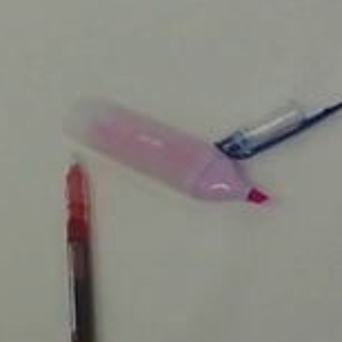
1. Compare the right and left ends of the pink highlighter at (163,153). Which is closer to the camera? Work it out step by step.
Ends: left (69,110); right (266,200)
Axis, right to left (right, down, forward): x=-0.75, y=-0.40, z=0.52
Result: Right.
